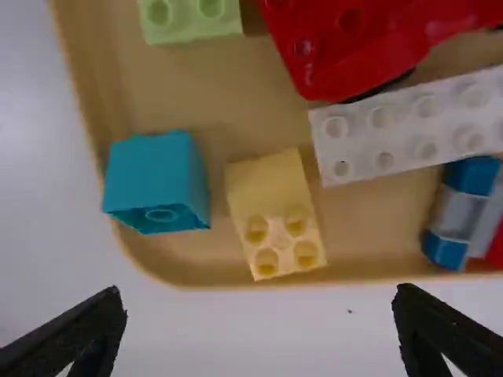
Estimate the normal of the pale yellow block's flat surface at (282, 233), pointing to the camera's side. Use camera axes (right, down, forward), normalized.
[-0.12, 0.39, -0.91]
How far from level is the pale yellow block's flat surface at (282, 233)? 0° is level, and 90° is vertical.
2°
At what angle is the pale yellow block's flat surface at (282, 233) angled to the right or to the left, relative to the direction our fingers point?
To the left by 5°
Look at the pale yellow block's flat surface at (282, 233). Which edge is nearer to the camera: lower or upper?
The upper edge
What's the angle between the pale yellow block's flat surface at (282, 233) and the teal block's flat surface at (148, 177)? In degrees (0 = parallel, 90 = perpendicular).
45°
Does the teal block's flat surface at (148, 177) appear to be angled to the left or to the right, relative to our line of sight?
To the left
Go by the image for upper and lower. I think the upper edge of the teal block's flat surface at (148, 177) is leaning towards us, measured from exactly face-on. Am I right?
No
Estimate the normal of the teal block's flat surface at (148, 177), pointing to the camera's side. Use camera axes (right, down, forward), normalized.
[-0.13, -0.38, -0.92]
